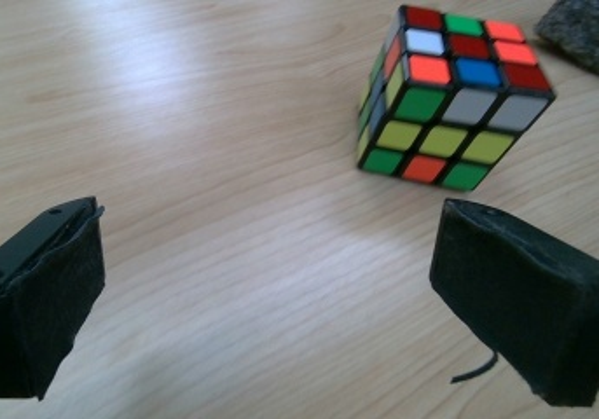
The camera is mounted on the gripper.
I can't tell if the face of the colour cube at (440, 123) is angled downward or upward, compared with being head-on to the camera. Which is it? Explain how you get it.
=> Normal (right, down, forward): (-0.04, 0.77, -0.63)
Result: downward
